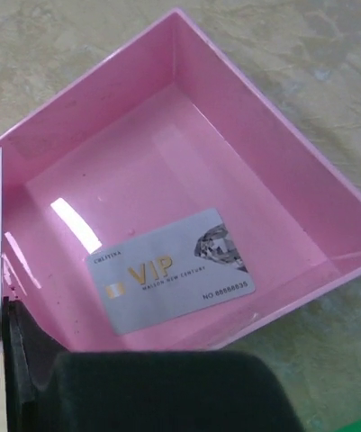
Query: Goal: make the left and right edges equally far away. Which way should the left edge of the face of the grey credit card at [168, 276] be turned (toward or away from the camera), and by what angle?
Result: 0°
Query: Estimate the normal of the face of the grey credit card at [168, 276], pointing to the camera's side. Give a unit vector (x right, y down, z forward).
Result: [0.03, -0.21, -0.98]
